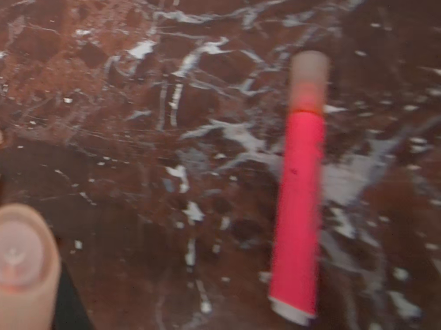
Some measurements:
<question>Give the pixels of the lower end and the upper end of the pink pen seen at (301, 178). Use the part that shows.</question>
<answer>(290, 320) and (311, 51)</answer>
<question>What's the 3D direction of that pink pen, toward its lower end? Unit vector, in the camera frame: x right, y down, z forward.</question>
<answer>[-0.20, 0.96, -0.21]</answer>
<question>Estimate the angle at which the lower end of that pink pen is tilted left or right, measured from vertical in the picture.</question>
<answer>5° left</answer>
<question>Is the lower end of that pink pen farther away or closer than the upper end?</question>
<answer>closer</answer>
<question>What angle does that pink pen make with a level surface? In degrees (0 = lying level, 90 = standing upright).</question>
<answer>0°</answer>
